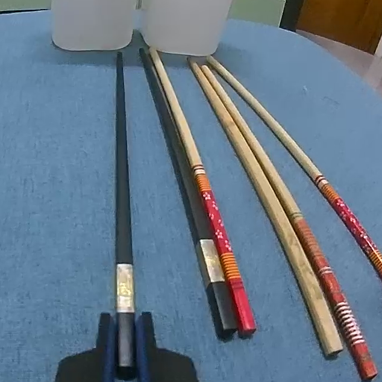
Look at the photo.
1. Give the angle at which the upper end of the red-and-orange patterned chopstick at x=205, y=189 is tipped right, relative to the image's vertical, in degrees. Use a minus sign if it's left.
-19
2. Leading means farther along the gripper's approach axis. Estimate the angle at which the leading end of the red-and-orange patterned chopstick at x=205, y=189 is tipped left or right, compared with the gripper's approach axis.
left by 7°
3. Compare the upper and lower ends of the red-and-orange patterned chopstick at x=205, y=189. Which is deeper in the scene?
upper
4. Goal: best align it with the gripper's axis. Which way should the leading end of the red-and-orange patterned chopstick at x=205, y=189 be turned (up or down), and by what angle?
turn it down by 36°
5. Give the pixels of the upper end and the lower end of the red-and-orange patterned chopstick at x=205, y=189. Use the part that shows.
x=150, y=47 and x=249, y=335
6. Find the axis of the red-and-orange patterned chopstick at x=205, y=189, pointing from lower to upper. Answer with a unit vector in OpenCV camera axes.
(-0.21, -0.70, 0.68)
